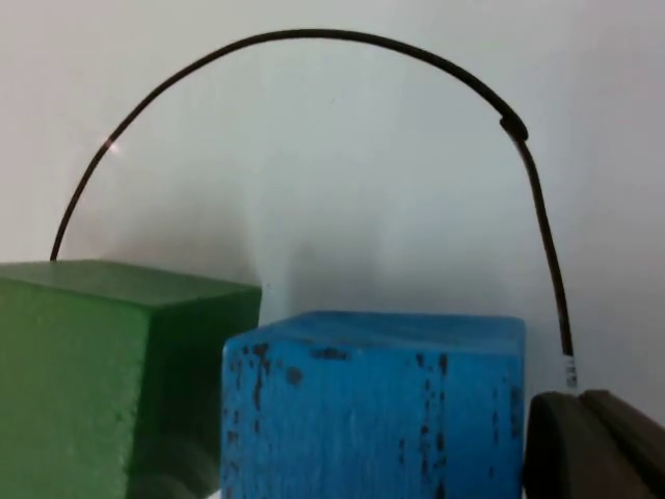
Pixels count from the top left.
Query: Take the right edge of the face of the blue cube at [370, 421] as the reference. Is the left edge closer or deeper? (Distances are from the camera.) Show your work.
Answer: Normal (right, down, forward): [-0.26, -0.09, -0.96]
Result: Deeper
